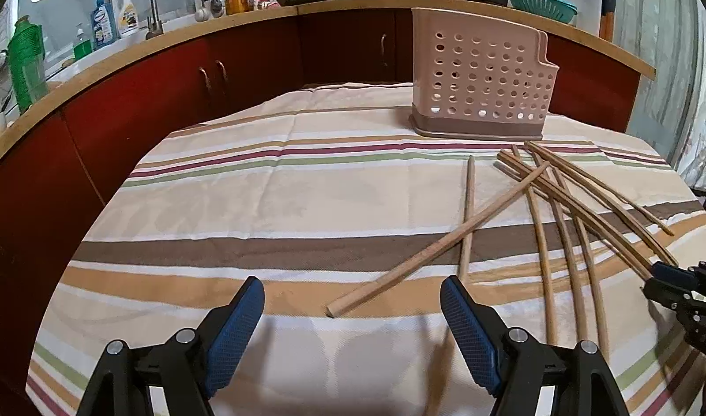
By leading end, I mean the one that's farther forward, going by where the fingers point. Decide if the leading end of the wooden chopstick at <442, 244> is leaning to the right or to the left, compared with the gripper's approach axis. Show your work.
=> Ends: right <549, 164>; left <326, 315>
Axis, left to right (right, down, forward): (0.85, -0.41, 0.33)
Fingers: (-0.01, -0.26, 0.97)
Result: Right.
